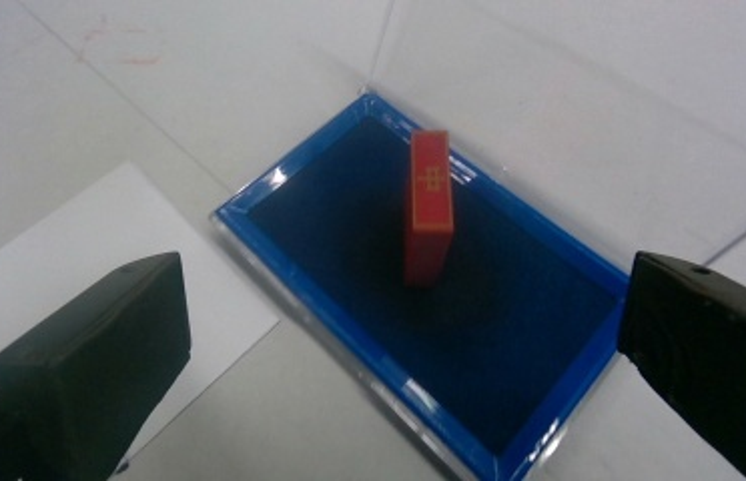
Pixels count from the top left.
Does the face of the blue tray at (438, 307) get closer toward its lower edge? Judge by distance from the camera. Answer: yes
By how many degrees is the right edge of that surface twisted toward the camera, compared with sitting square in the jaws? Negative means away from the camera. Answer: 2
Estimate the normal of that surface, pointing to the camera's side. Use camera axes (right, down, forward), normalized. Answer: [-0.01, -0.43, -0.90]
